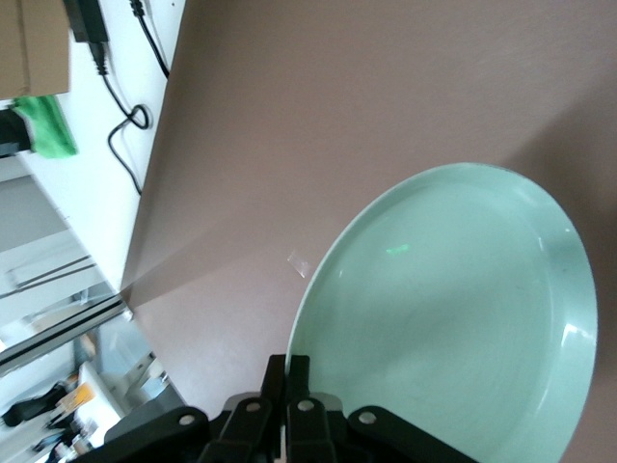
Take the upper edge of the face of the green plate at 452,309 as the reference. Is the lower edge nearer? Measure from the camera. No.
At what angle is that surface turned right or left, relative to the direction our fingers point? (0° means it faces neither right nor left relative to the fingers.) 13 degrees right.
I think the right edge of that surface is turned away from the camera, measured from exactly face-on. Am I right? Yes.
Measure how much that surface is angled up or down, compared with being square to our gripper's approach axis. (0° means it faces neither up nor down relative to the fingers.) 7 degrees down.
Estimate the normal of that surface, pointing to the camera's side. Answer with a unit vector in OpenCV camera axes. x=0.22, y=0.19, z=-0.96
